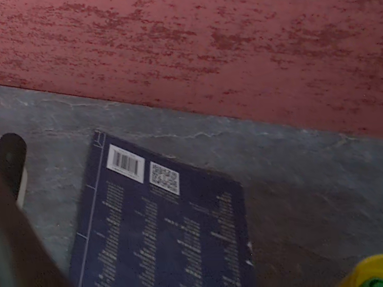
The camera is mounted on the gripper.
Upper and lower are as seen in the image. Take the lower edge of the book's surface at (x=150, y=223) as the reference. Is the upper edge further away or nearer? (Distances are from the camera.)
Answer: further away
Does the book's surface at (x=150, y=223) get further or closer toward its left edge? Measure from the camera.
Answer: closer
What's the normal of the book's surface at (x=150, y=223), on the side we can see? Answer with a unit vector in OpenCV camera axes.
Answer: (0.31, -0.62, -0.72)
